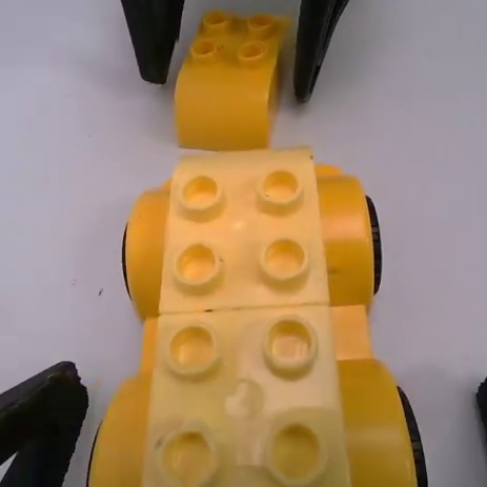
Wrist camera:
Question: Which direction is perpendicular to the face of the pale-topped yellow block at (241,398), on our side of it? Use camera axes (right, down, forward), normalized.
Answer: x=-0.10, y=-0.51, z=-0.86

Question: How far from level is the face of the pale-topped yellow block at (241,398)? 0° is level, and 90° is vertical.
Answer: 2°.

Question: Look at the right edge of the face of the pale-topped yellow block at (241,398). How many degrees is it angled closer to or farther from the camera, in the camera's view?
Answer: 7° closer.

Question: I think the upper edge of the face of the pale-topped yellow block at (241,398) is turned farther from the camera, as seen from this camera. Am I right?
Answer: Yes.

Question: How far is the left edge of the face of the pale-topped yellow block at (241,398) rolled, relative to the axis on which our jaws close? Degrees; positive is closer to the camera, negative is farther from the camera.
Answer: -2

